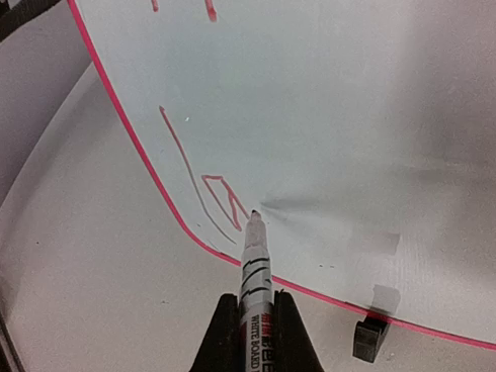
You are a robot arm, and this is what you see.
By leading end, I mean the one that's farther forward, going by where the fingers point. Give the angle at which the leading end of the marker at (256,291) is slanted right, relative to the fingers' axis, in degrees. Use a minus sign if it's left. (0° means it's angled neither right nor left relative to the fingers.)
-1
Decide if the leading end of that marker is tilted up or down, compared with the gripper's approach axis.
down
